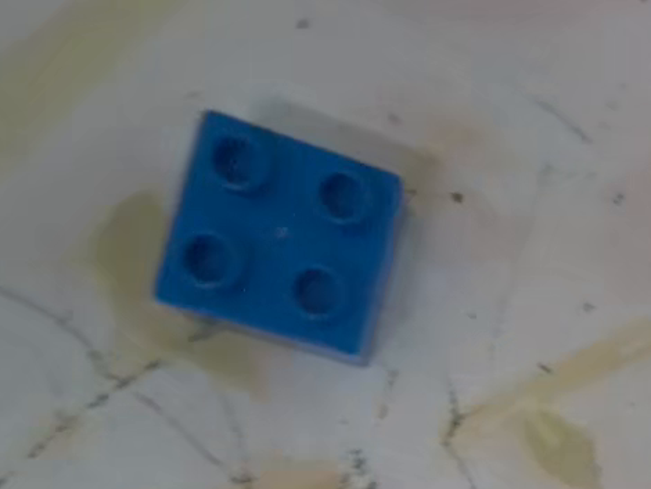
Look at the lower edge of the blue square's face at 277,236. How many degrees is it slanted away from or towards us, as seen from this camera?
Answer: 14° towards
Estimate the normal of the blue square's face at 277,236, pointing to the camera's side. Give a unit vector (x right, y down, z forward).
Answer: x=-0.09, y=-0.24, z=-0.97
